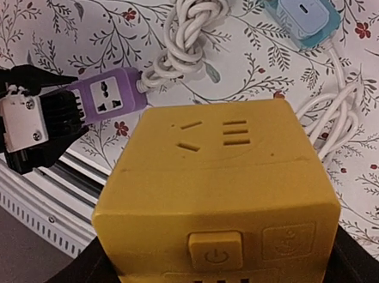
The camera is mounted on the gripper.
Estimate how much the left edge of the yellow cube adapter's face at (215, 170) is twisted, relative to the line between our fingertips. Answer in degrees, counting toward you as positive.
-3
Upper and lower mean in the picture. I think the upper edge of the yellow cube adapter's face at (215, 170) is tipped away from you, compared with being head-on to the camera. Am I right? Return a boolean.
True
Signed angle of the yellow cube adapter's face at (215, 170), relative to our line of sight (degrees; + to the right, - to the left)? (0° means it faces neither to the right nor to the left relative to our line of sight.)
-7
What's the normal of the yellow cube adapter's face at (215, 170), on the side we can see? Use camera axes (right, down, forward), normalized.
(-0.12, -0.82, -0.55)
